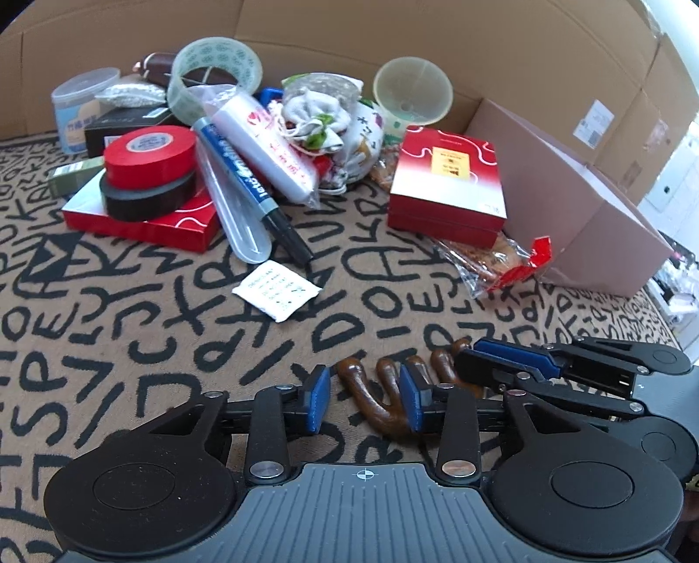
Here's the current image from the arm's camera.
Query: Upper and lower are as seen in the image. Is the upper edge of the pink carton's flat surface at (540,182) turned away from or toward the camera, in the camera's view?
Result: Away
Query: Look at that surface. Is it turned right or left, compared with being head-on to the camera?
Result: Left
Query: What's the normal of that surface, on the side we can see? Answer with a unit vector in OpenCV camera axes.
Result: [-0.94, -0.07, -0.32]
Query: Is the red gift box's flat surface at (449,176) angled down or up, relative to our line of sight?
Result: Up
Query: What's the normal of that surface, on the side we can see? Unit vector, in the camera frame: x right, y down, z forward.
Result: [0.01, -0.58, -0.81]
